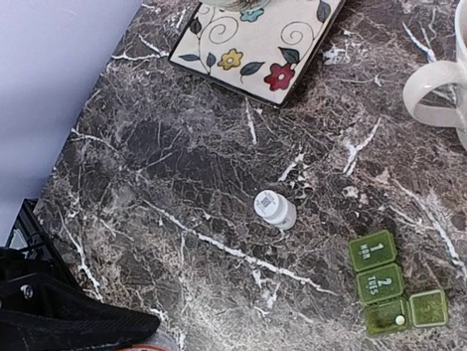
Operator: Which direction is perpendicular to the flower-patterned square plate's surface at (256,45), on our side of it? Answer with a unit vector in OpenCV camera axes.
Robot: x=-0.46, y=-0.29, z=-0.84
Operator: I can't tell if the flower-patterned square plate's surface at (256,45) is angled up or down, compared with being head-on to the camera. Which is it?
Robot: Up.
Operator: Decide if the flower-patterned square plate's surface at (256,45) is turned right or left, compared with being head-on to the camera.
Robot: Left.
